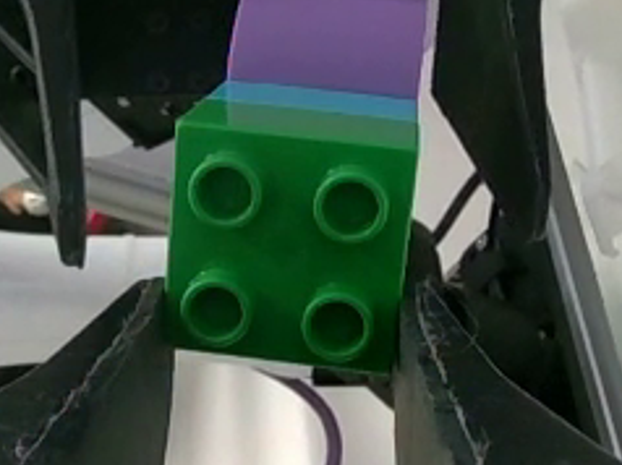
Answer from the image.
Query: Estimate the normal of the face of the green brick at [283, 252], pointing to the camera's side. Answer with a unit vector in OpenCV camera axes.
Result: (-0.03, 0.32, -0.95)
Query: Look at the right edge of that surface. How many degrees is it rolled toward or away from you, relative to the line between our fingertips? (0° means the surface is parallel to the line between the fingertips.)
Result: 0 deg
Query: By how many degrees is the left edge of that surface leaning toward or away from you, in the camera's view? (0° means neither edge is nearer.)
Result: 3 deg away
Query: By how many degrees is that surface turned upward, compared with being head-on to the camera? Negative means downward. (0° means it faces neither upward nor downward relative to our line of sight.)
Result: -20
